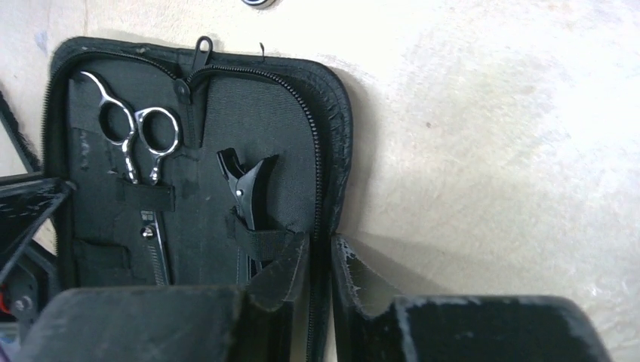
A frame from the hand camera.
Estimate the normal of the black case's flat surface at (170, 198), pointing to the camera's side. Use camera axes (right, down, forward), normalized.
(-0.34, 0.22, -0.91)
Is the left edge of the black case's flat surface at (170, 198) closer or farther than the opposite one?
Farther
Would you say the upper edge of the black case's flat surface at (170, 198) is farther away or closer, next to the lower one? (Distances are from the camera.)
Closer
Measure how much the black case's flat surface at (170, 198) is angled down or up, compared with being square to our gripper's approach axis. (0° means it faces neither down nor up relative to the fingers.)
32° up
